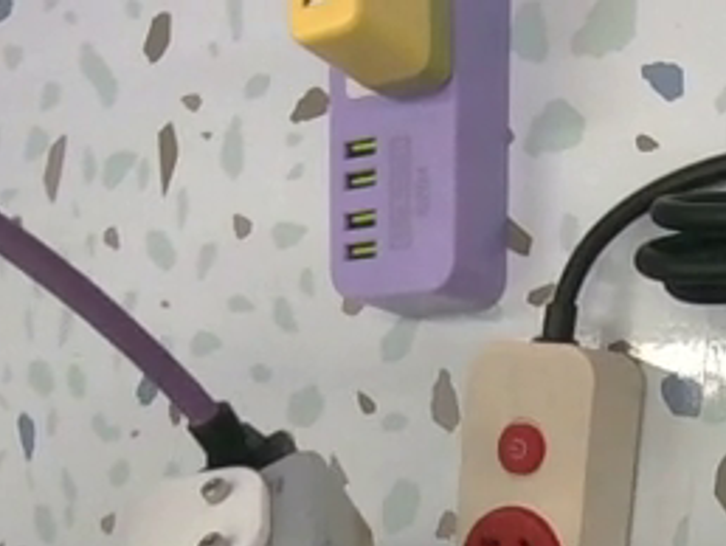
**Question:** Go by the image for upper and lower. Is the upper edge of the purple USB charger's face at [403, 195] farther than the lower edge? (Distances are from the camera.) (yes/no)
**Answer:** Yes.

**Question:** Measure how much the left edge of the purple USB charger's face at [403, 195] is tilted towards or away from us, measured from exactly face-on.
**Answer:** 39° away.

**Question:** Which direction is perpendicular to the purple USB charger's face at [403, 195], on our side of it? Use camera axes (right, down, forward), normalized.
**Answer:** x=-0.64, y=-0.16, z=-0.75

